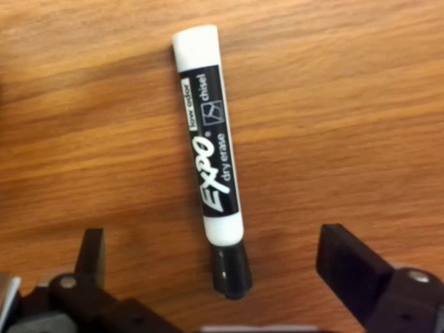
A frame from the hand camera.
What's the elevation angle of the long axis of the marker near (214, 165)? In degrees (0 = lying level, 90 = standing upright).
2°
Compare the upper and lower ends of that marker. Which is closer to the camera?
upper
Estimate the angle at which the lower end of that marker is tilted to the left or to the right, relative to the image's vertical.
9° right
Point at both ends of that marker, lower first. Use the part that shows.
(235, 299) and (191, 28)
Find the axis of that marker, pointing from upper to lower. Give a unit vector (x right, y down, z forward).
x=0.16, y=0.96, z=0.21
